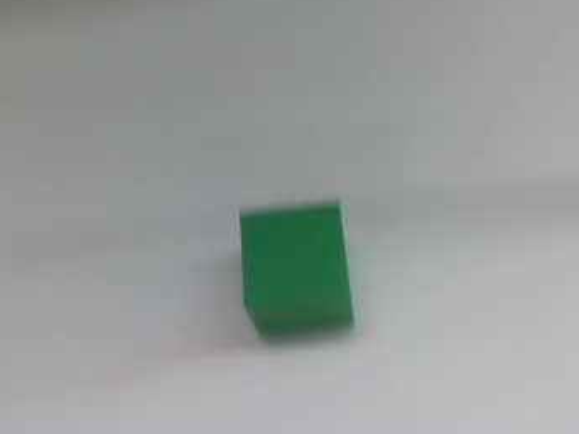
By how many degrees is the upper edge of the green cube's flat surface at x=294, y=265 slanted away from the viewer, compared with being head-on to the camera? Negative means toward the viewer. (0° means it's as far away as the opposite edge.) 19
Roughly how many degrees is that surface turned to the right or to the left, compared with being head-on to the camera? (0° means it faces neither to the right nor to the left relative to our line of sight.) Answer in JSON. {"direction": "left", "degrees": 6}
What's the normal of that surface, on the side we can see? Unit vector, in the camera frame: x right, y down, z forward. [-0.10, -0.39, -0.92]
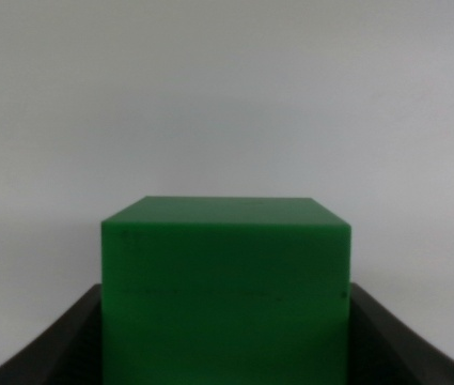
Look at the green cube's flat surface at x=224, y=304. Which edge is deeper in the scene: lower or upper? lower
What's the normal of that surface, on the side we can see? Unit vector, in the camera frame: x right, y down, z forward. [0.05, 0.13, -0.99]
